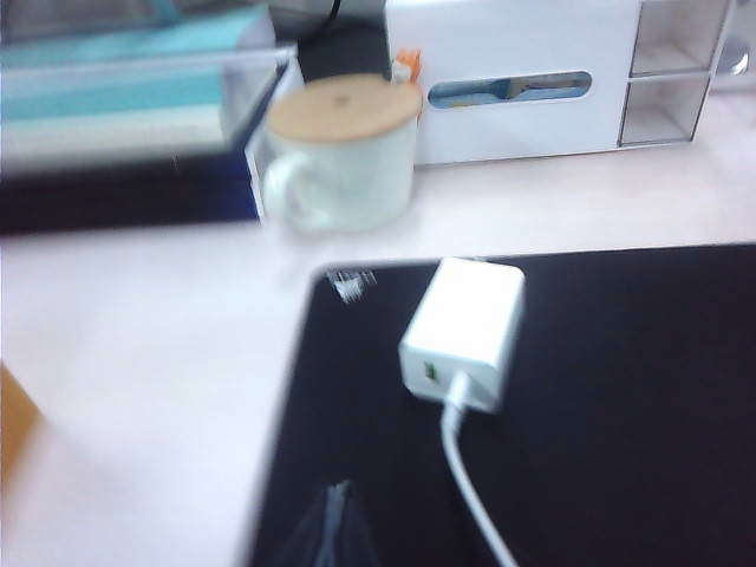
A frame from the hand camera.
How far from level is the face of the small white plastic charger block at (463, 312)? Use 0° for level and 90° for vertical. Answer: 2 deg
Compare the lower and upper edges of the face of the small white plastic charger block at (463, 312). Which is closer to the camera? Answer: lower
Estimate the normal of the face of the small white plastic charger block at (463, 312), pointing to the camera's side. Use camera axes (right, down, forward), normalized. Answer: (-0.14, -0.76, -0.63)
